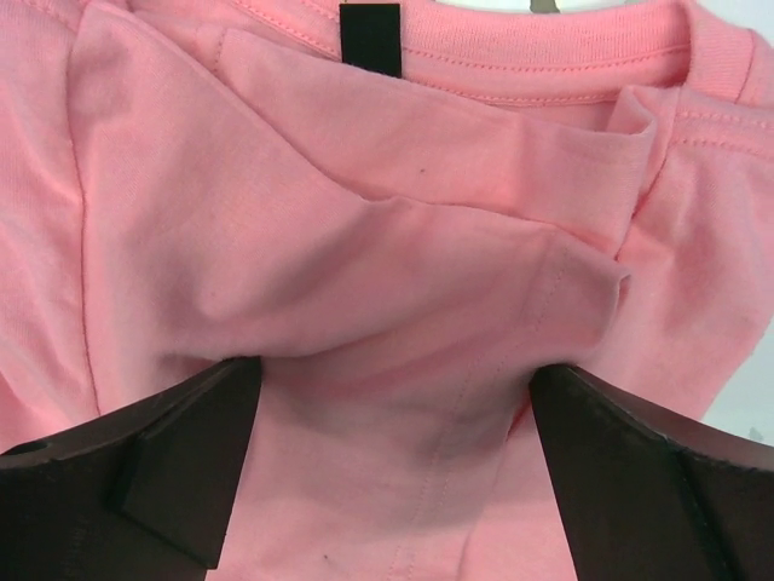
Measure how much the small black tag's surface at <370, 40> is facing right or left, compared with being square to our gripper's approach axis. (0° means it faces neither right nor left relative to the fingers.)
right by 1 degree

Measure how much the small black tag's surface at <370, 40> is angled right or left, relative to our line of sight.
left by 2 degrees

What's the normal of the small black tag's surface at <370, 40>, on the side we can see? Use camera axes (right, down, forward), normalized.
(-0.01, 0.26, -0.97)

